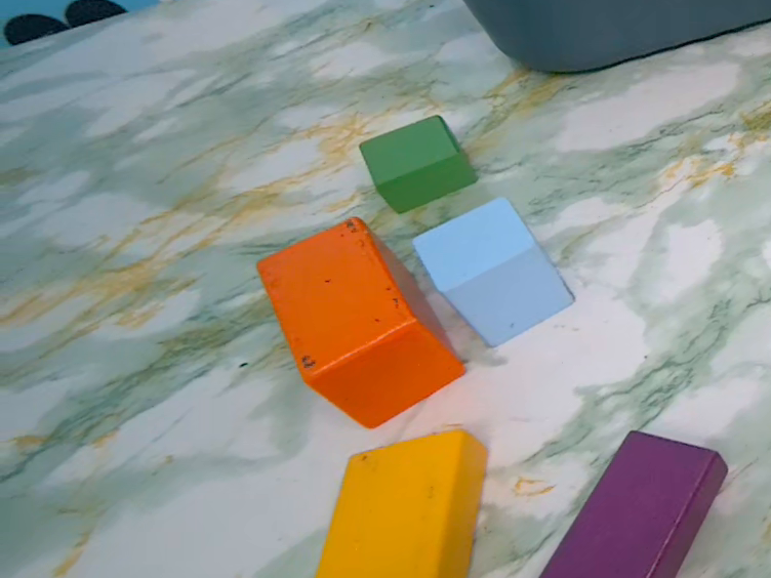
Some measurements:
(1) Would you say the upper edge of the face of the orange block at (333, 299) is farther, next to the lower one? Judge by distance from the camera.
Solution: yep
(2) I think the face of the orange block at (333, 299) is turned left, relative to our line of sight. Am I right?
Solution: yep
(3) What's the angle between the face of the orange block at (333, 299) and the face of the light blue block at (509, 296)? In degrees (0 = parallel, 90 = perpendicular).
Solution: 88 degrees
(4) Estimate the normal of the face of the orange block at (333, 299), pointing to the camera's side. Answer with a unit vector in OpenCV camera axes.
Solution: (-0.49, -0.62, -0.61)
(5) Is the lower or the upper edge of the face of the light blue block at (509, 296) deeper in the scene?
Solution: lower
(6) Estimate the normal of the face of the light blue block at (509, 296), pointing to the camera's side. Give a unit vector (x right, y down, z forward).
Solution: (0.20, 0.57, -0.79)
